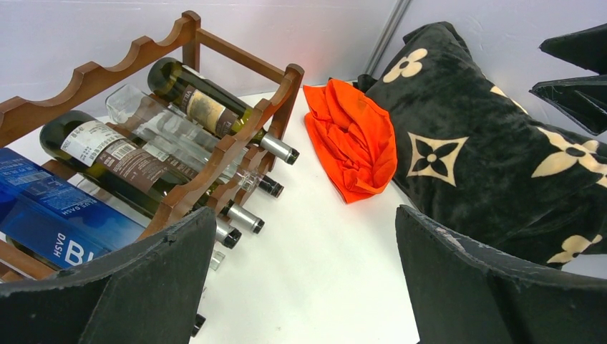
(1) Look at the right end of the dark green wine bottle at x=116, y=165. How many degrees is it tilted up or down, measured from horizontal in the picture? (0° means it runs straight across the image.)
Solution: 34° down.
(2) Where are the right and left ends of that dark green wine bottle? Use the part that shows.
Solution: x=171, y=202 and x=49, y=120
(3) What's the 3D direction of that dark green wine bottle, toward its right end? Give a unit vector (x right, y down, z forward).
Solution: (0.83, 0.56, 0.03)
